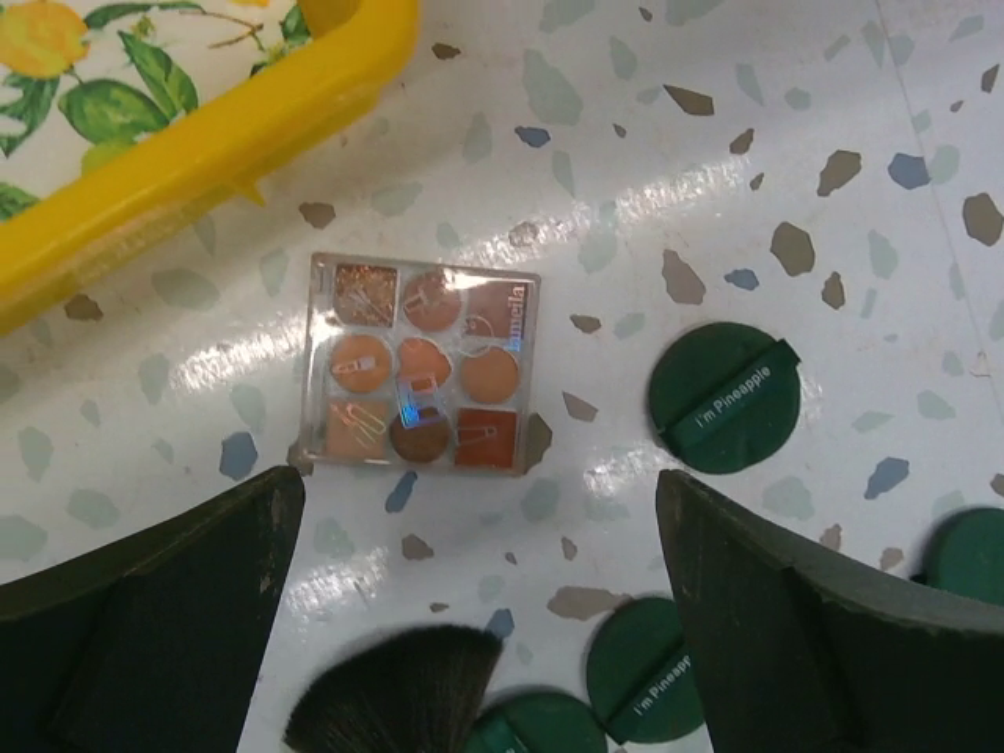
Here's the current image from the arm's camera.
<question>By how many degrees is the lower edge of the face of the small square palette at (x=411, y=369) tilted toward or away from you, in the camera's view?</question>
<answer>2° toward</answer>
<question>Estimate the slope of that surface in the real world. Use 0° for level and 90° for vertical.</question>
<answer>5°</answer>
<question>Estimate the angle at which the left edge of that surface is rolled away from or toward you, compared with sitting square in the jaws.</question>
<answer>2° toward</answer>
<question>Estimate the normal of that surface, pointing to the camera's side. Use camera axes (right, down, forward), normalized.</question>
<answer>(0.03, -0.02, -1.00)</answer>
